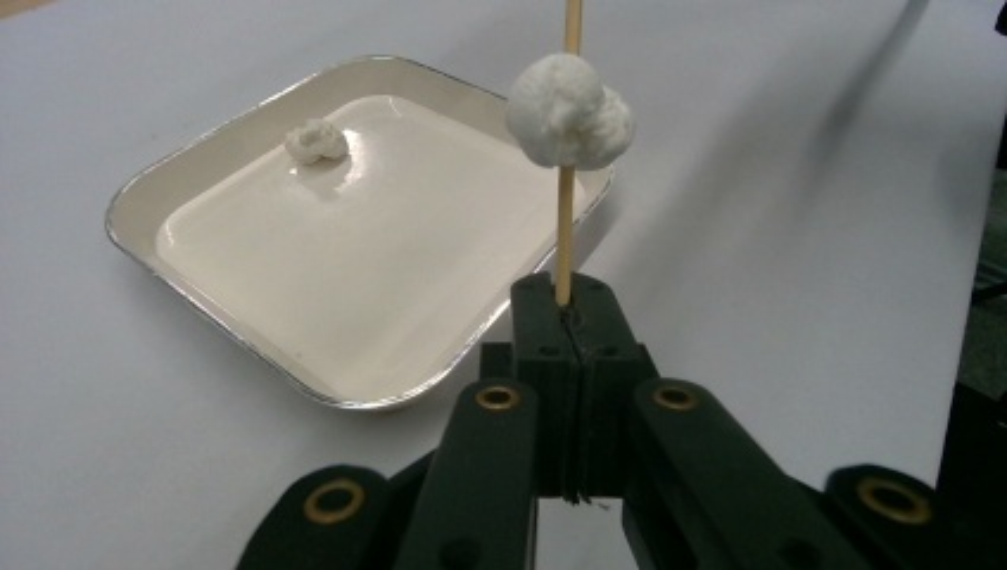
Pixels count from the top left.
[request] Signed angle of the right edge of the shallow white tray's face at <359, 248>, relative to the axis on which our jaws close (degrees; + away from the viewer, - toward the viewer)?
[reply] 1
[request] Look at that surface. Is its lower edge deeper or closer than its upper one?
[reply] Closer.
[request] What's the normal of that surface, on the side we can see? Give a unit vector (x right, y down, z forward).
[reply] x=0.03, y=-0.62, z=-0.79
